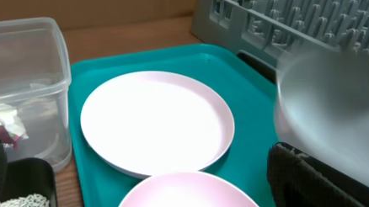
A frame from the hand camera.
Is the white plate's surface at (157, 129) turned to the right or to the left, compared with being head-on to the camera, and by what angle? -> Right by 5°
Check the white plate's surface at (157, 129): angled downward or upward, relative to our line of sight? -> Up
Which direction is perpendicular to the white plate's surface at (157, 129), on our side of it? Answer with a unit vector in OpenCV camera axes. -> [0.12, -0.76, -0.64]
